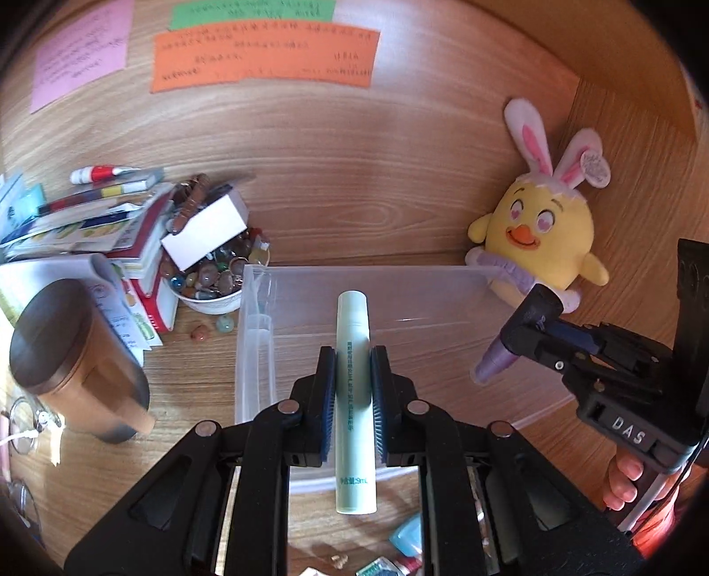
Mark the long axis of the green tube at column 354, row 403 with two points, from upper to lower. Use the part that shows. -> column 353, row 291 and column 354, row 514
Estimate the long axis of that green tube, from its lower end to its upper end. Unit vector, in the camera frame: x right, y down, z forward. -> (-0.01, -0.77, 0.63)
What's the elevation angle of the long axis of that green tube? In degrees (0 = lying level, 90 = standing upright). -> 6°.
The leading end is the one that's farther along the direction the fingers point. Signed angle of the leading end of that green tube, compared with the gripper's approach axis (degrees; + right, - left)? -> 0
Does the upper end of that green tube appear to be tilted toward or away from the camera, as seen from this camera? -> Away from the camera.
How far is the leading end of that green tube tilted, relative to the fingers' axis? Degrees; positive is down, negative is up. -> -35
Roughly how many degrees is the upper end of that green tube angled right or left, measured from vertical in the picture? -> 0°.
